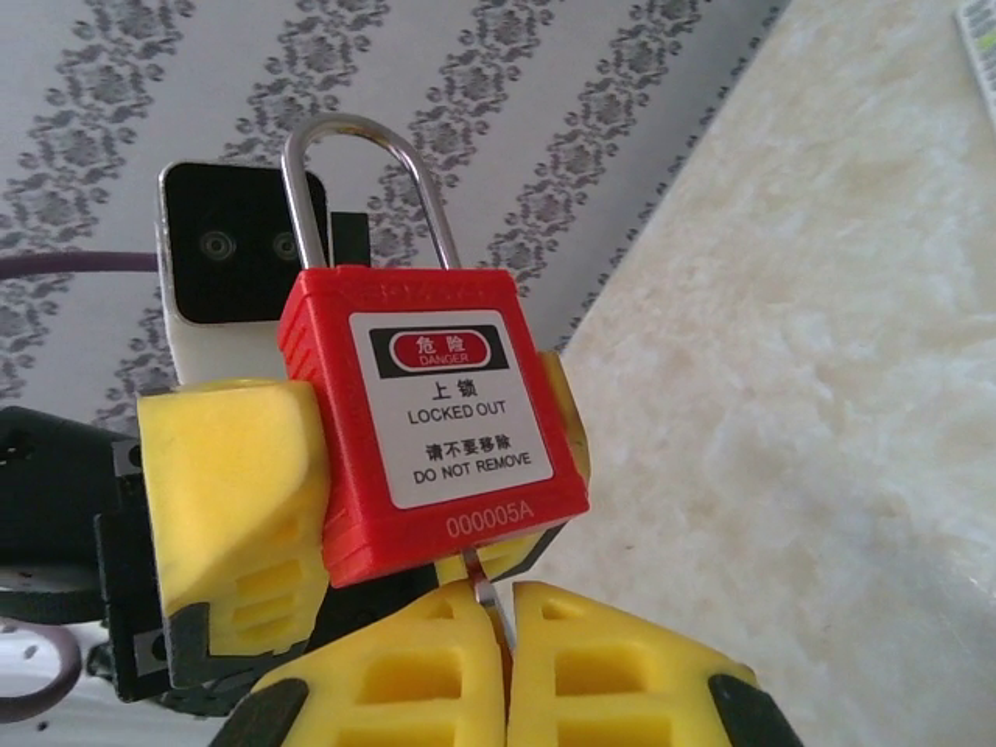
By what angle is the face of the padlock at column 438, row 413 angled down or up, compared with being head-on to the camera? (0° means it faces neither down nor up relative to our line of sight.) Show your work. Normal (right, down, forward): [0.45, -0.37, -0.81]
Result: up by 20 degrees
